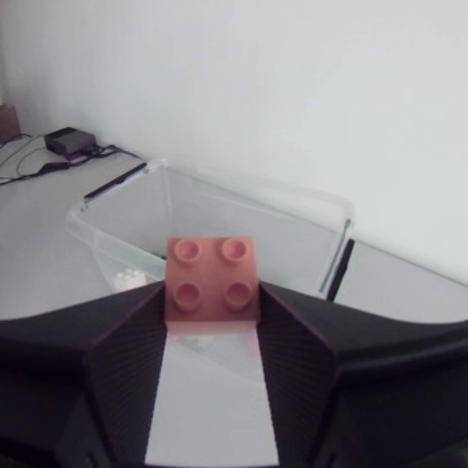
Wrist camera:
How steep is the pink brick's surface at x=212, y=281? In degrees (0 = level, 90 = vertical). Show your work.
Normal (right, down, forward): [0.02, -0.38, -0.93]
Up: [0.00, -0.80, -0.60]
Result: 31 degrees
